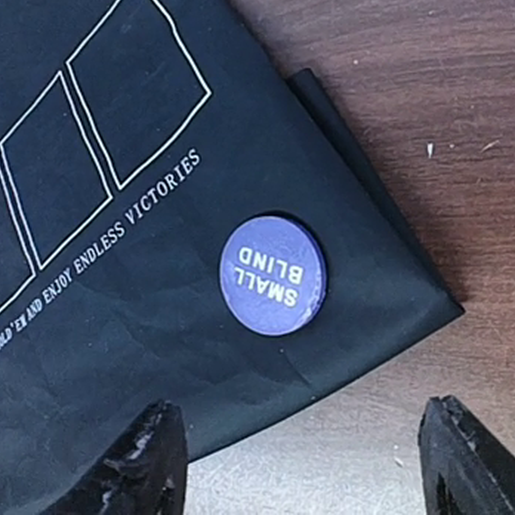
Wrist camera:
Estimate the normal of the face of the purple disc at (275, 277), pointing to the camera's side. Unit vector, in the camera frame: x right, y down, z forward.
(-0.57, 0.04, -0.82)
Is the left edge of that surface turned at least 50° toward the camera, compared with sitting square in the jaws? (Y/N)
N
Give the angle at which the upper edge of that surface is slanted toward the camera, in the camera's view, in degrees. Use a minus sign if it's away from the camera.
5
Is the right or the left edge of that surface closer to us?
The right edge.
